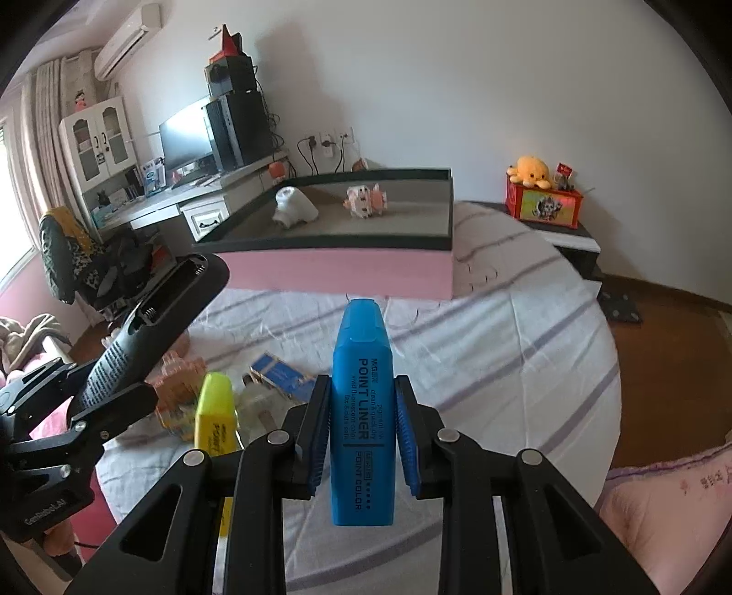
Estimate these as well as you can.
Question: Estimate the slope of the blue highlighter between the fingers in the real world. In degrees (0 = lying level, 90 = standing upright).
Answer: 18 degrees

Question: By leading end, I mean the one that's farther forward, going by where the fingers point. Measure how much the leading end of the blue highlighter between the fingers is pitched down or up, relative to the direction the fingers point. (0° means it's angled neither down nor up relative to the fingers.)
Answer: up by 44 degrees

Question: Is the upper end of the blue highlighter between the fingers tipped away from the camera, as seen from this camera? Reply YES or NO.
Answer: YES

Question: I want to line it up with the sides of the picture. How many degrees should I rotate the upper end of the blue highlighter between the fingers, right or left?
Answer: 0 degrees

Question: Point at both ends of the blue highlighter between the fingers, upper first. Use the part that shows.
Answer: (363, 298) and (362, 527)

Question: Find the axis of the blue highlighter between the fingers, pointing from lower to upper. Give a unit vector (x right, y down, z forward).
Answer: [0.00, -0.83, 0.56]

